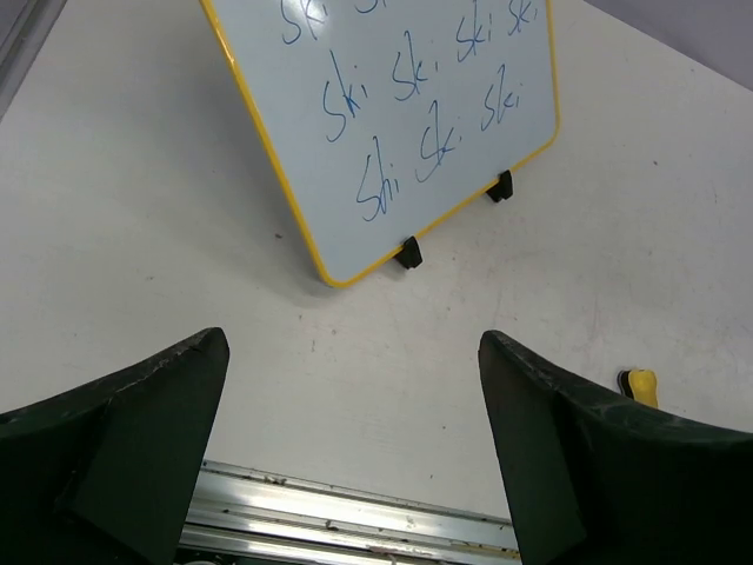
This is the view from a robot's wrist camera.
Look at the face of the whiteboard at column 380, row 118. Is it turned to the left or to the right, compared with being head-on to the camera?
right
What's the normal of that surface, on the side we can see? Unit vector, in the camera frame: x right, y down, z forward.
x=0.59, y=0.29, z=-0.75
